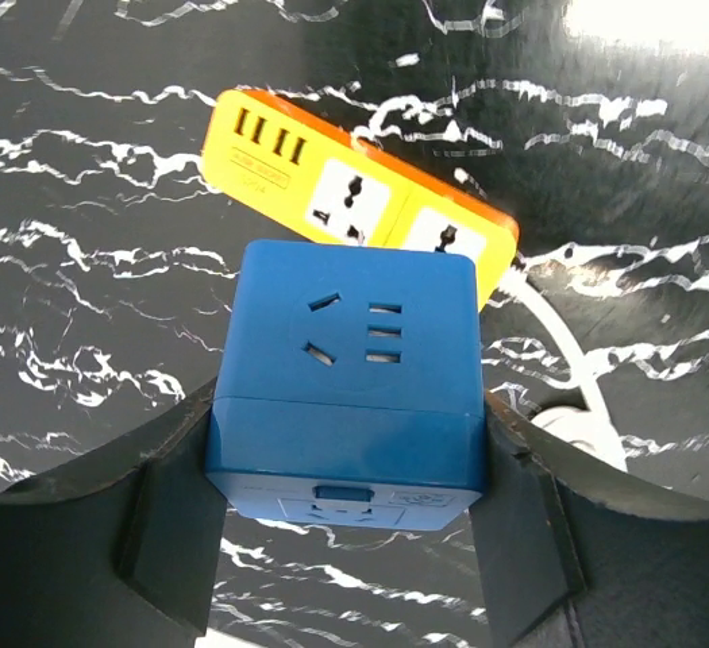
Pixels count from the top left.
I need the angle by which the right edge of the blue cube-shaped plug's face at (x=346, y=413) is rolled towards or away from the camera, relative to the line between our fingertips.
away by 1 deg

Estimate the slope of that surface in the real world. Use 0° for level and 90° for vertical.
51 deg

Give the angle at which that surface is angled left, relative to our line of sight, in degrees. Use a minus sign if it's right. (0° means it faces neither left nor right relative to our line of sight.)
0

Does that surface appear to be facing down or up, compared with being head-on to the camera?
up

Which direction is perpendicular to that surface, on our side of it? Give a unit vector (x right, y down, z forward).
[0.02, -0.45, -0.90]

